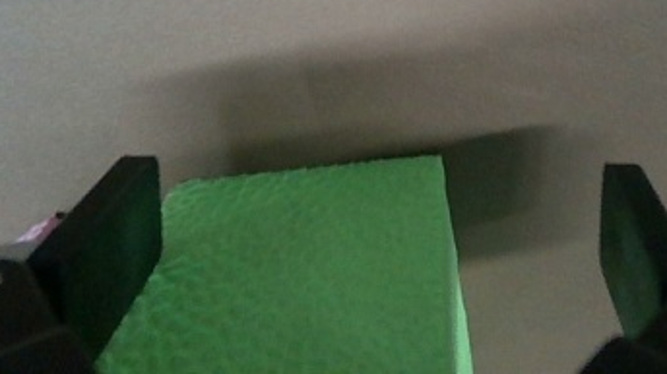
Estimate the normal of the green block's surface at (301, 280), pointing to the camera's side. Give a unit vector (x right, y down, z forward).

[-0.13, -0.82, -0.56]

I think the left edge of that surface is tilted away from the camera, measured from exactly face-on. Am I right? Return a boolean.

true

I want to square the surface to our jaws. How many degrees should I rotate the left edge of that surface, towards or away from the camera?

turn it towards the camera by 3°

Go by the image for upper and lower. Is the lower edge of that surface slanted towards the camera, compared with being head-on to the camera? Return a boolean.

true

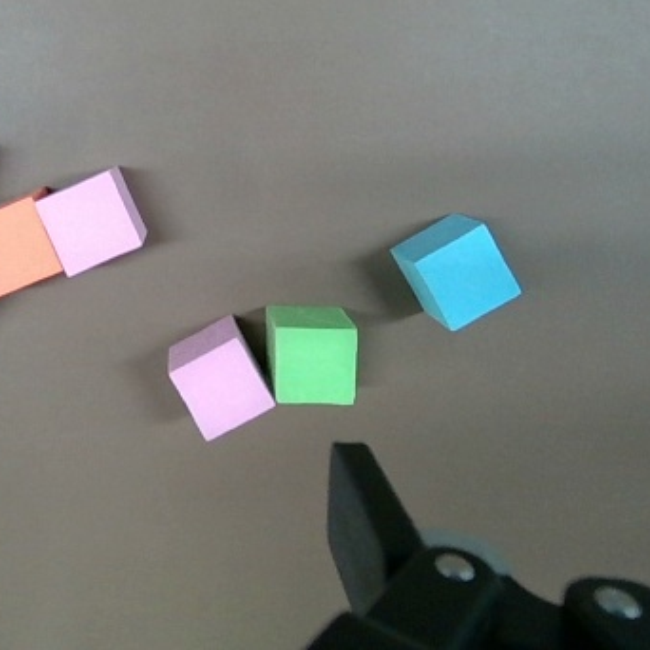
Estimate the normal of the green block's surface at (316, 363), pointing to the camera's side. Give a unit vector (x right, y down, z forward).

[0.21, 0.27, -0.94]

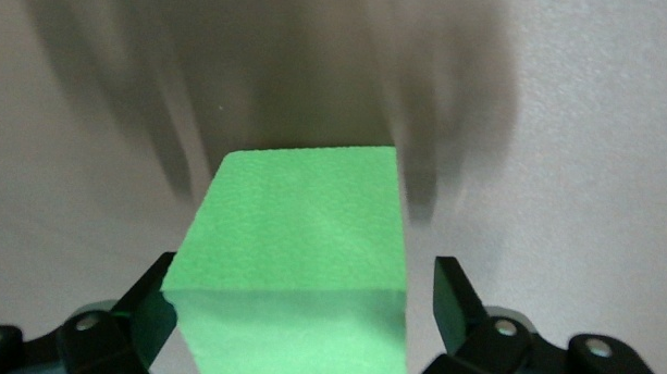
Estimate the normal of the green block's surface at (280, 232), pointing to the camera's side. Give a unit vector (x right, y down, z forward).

[-0.13, -0.75, -0.65]

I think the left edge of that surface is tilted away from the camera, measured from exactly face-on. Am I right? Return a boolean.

true

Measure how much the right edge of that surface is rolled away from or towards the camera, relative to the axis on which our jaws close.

towards by 6°

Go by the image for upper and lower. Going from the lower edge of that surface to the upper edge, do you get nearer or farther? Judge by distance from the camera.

farther

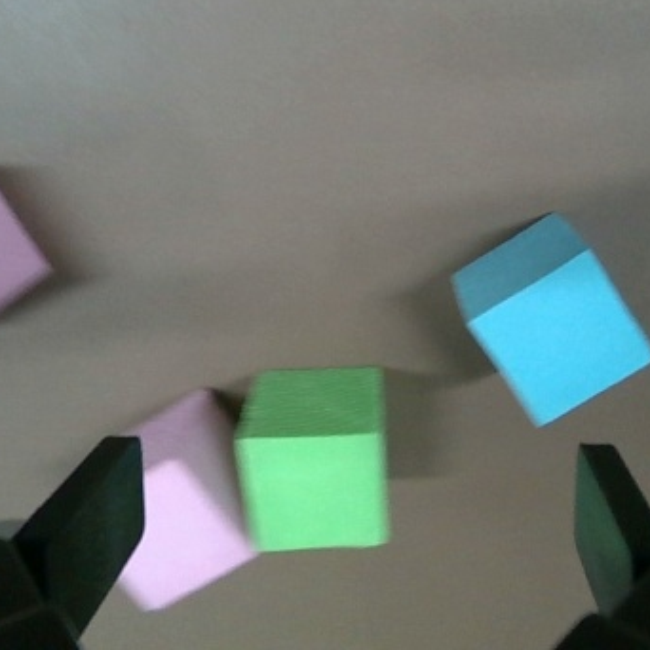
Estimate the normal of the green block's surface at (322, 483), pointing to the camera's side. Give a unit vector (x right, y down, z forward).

[-0.06, 0.42, -0.91]

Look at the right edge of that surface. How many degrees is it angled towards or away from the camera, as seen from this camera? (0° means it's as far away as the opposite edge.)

towards by 4°

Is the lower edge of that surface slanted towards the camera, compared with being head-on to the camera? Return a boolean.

false

